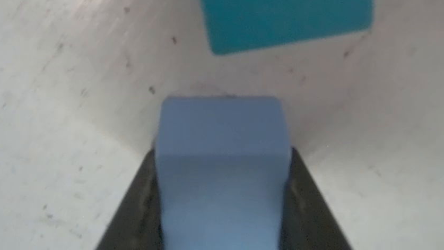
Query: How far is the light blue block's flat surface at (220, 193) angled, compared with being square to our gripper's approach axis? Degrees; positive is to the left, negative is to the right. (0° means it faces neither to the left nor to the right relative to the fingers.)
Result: 1
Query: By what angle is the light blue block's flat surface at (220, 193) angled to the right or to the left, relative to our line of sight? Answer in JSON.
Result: {"direction": "right", "degrees": 4}
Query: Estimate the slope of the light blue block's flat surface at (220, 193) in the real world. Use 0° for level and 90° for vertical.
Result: 5 degrees
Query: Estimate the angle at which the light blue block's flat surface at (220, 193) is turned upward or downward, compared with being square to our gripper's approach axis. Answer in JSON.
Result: {"direction": "up", "degrees": 7}
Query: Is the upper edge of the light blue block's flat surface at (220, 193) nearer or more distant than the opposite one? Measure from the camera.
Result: nearer
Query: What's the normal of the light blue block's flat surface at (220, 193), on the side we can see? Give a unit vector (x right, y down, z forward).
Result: [0.05, 0.70, -0.71]
